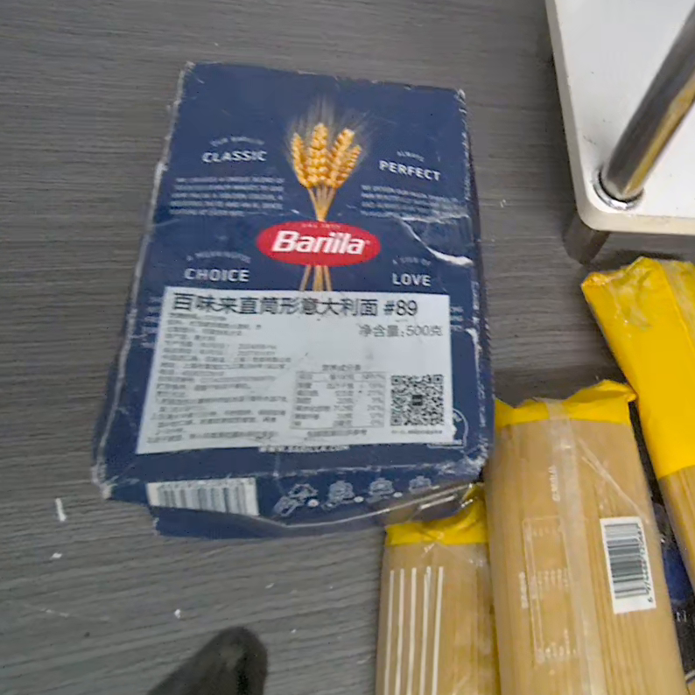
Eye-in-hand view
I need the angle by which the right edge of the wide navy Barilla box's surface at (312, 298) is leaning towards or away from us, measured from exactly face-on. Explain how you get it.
Normal (right, down, forward): x=-0.05, y=-0.38, z=-0.92
Result: 6° towards us

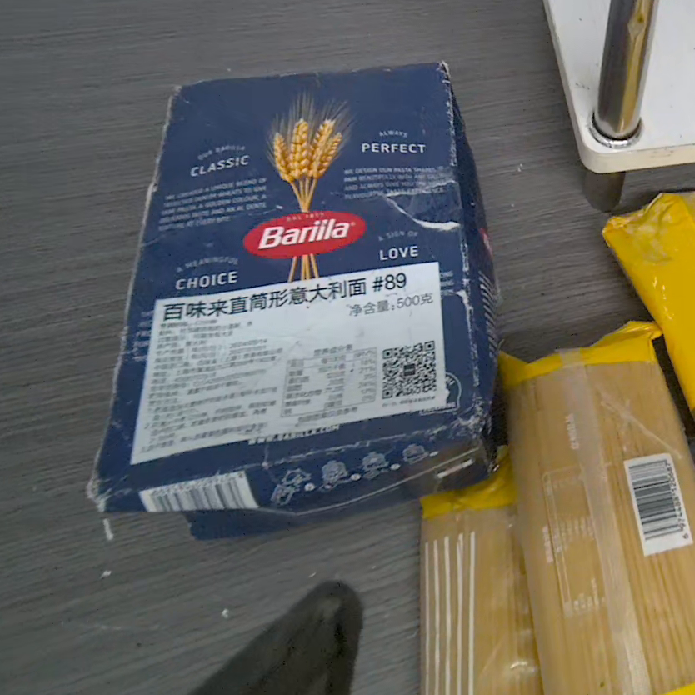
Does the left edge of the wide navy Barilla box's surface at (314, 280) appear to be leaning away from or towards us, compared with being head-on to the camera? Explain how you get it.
Normal (right, down, forward): x=-0.31, y=-0.36, z=-0.88
Result: away from us

